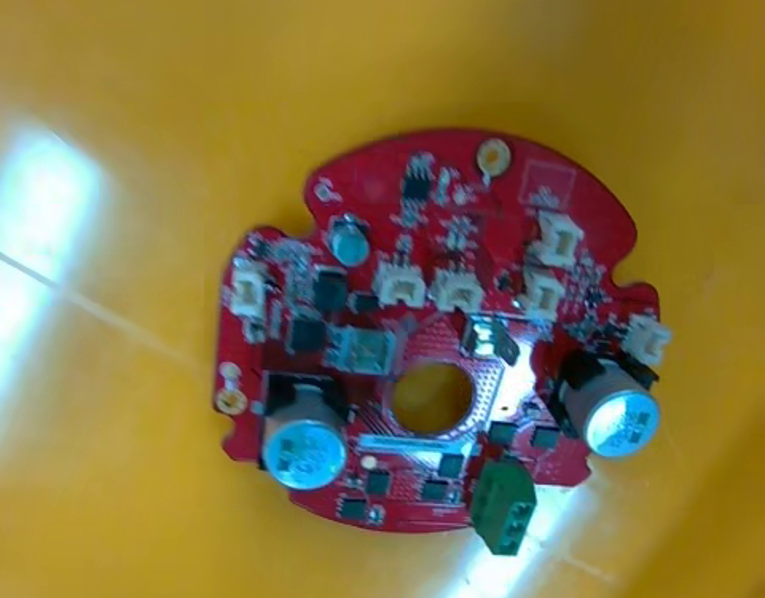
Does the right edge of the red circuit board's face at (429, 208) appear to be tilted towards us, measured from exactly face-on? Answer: no
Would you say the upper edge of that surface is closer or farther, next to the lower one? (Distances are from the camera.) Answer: closer
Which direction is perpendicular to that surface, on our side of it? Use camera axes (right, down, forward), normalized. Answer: (0.14, 0.33, -0.94)
